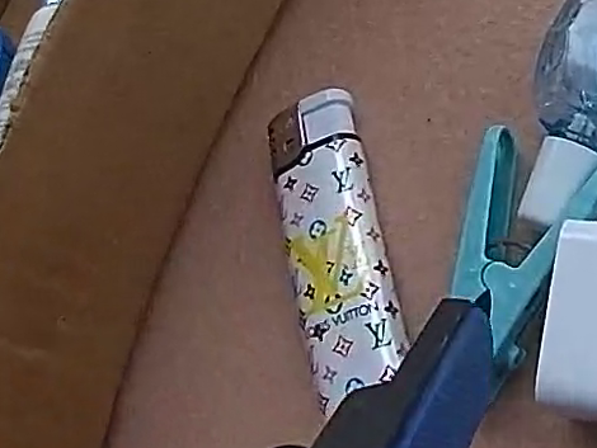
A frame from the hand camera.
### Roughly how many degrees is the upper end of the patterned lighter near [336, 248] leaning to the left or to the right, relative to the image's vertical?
to the left by 12°

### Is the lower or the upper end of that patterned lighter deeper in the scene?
the upper end

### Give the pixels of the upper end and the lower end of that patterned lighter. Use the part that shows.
[307, 92] and [375, 402]

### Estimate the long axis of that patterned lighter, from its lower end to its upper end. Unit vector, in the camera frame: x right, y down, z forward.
[-0.15, -0.87, 0.46]

